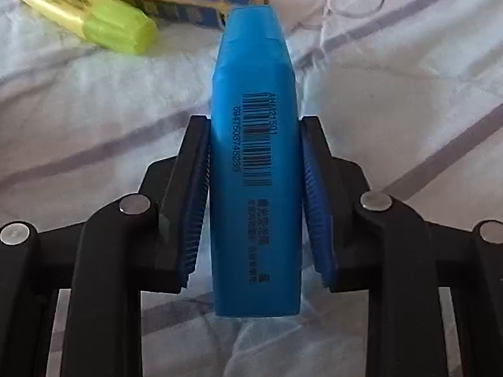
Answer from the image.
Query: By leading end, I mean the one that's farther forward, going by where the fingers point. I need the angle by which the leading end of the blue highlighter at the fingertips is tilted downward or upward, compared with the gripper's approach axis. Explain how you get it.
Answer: Ends: upper [247, 6]; lower [262, 316]
Axis, lower to upper (right, down, forward): (-0.04, -0.98, 0.20)
Fingers: (0.00, -0.61, 0.79)
Result: upward by 41 degrees
